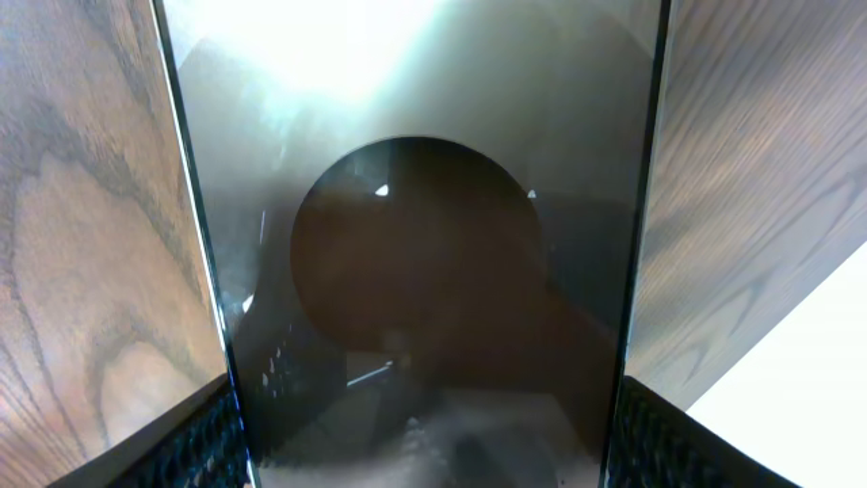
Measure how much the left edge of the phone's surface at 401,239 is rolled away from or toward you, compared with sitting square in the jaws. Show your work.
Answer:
Normal (right, down, forward): x=-0.02, y=0.30, z=-0.95
Line between the fingertips: x=1.00, y=0.01, z=-0.01
Result: Away by 1°
